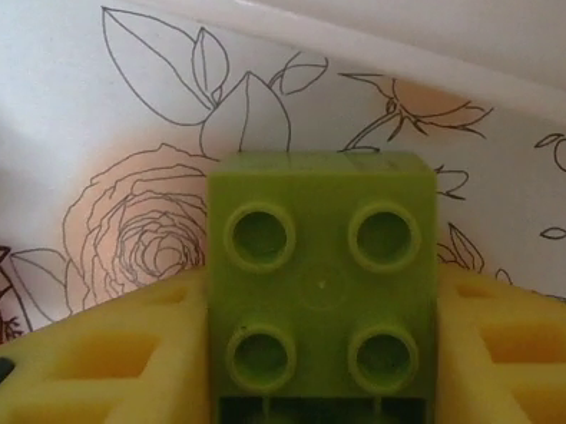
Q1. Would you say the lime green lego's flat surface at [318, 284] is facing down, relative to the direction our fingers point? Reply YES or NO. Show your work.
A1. Normal (right, down, forward): x=-0.08, y=0.24, z=-0.97
Fingers: x=0.04, y=-0.62, z=0.78
Result: NO

